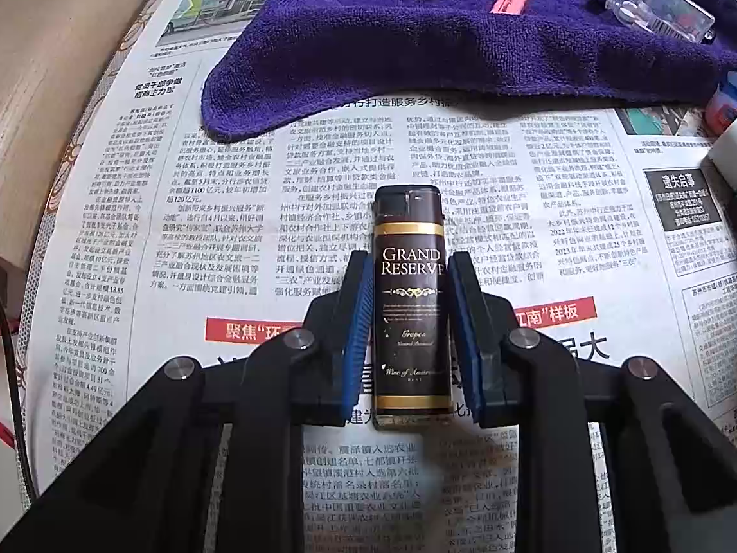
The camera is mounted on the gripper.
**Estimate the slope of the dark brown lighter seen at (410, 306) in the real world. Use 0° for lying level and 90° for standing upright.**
1 degree

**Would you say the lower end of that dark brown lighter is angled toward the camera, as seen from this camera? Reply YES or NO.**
YES

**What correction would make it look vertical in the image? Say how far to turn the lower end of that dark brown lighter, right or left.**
Turn it 1 degree left

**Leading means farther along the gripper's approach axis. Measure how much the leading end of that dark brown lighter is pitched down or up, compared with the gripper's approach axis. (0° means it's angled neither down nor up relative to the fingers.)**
41 degrees up

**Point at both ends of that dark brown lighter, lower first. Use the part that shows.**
(412, 425) and (407, 185)

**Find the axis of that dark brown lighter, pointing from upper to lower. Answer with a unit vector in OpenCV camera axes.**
x=-0.02, y=0.96, z=-0.29

